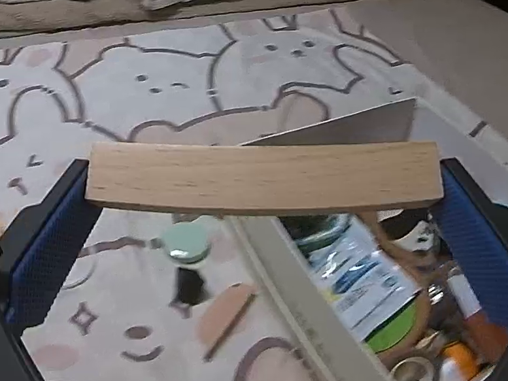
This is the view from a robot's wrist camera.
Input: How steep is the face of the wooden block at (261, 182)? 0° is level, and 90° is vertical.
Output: 30°
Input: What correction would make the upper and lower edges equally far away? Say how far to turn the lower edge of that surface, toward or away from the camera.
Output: Turn it 13° away from the camera
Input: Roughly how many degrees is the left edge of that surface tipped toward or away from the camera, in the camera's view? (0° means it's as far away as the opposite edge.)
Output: 2° away from the camera
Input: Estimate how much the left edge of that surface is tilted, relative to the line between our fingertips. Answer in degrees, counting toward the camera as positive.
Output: -3
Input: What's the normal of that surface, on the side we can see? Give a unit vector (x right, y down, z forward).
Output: x=-0.05, y=-0.21, z=-0.98
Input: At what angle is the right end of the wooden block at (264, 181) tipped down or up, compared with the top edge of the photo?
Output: 0°
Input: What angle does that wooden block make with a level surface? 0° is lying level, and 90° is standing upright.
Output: 7°
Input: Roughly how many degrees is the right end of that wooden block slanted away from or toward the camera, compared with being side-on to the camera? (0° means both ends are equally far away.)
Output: 2° toward the camera
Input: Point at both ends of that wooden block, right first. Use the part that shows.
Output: (441, 172) and (87, 172)
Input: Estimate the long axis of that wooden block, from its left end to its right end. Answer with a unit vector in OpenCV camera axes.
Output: x=1.00, y=0.00, z=-0.06
